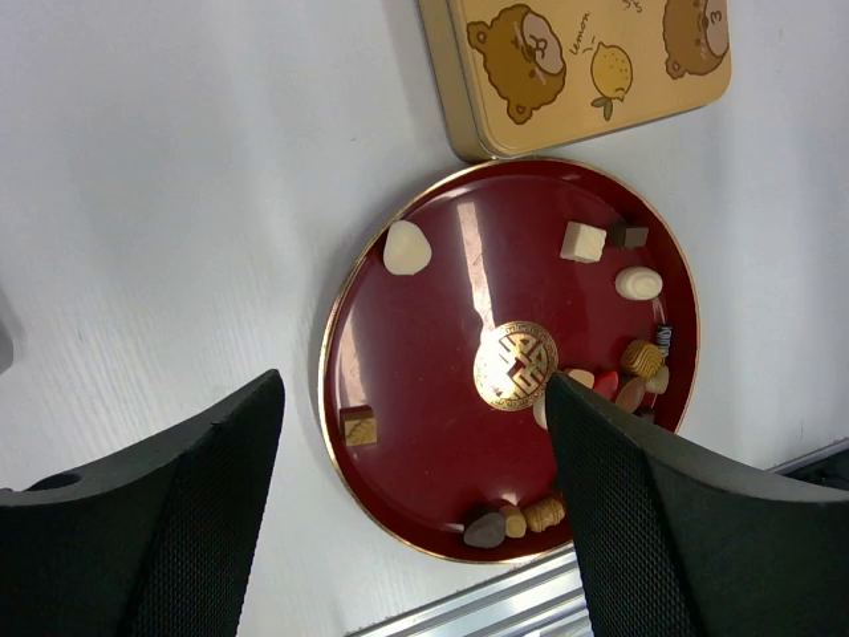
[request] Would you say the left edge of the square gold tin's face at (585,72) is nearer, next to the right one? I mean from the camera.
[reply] yes
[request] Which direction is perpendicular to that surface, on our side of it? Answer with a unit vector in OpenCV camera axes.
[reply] [0.29, 0.19, -0.94]
